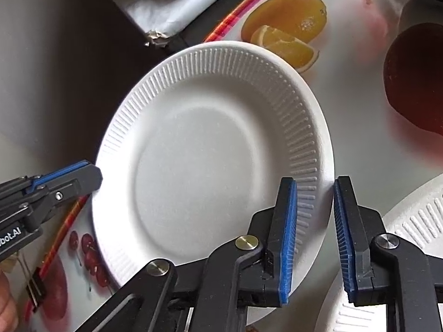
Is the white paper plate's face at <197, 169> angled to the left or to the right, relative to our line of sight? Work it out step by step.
Normal (right, down, forward): [-0.52, -0.20, -0.83]
Result: Left
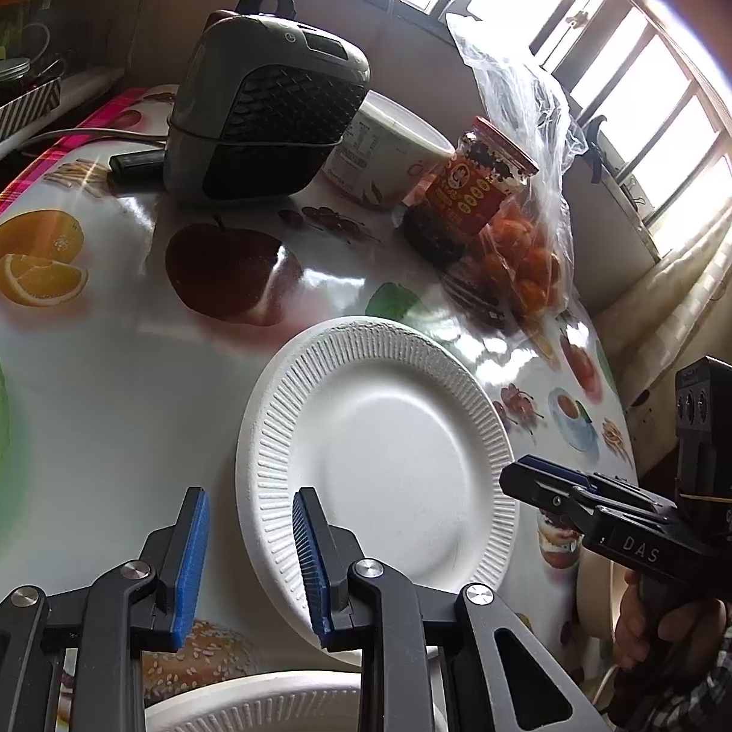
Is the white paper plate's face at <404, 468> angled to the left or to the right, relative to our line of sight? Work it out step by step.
Normal (right, down, forward): [0.55, -0.42, -0.73]
Result: Right
